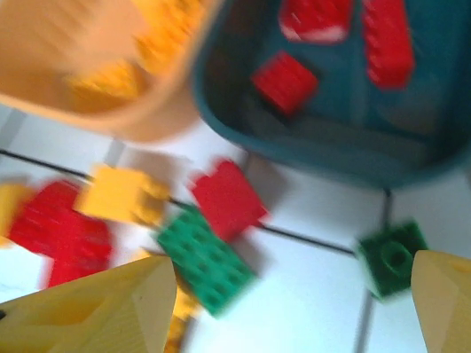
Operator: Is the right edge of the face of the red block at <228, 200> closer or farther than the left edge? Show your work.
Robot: Normal (right, down, forward): [-0.27, -0.27, -0.92]
Result: closer
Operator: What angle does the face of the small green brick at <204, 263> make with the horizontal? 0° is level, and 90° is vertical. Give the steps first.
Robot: Normal (right, down, forward): [-0.25, -0.28, -0.93]
Up: [-0.26, -0.26, -0.93]
Result: 1°
